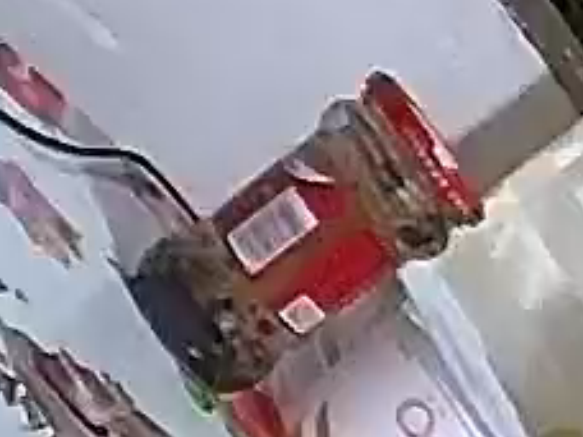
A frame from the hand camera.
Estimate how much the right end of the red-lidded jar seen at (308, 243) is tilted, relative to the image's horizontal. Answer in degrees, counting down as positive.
-37
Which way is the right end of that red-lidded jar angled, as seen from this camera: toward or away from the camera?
toward the camera
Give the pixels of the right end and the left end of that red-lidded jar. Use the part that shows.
(444, 139) and (170, 347)
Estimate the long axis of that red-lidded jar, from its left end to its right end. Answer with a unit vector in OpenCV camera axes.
[0.79, -0.60, -0.16]
